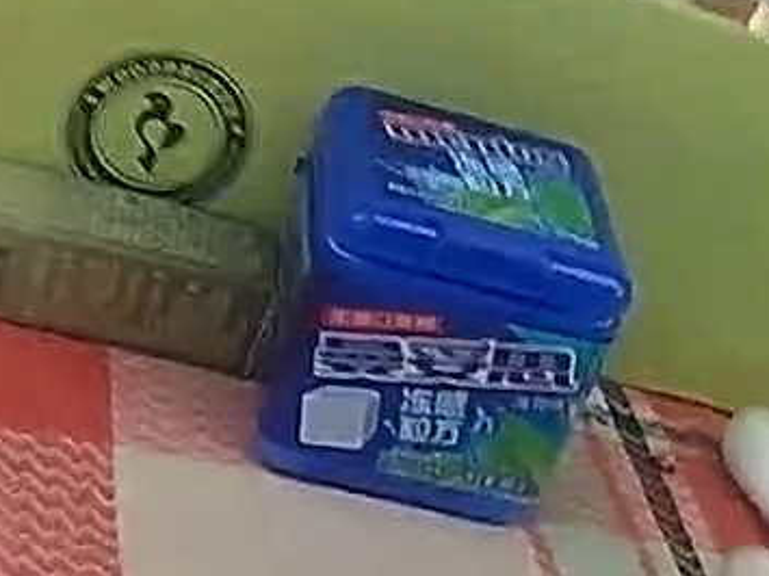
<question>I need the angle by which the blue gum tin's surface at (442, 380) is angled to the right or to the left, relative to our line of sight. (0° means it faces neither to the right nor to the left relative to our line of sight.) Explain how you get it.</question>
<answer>Normal (right, down, forward): [0.05, 0.51, -0.86]
Result: 5° right.</answer>
